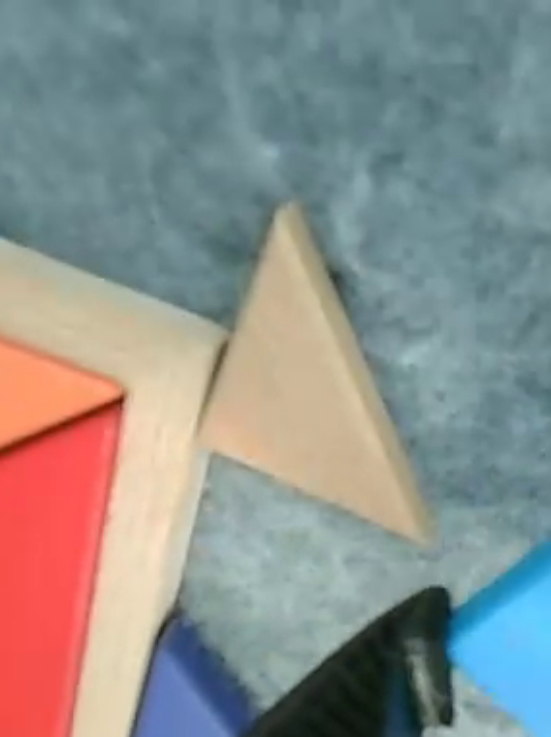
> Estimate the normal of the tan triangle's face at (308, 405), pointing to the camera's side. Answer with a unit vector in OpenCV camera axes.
[-0.32, 0.33, -0.89]
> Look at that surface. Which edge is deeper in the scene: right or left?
Left
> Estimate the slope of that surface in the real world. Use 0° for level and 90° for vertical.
3 degrees
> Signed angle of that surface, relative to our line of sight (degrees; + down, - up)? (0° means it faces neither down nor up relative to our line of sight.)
22
